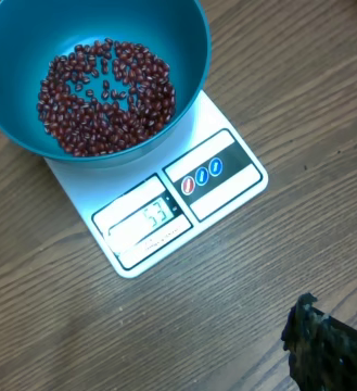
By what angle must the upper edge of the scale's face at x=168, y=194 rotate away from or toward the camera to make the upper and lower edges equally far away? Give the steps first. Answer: Normal (right, down, forward): [0.11, -0.17, -0.98]
Result: turn it toward the camera by 10°
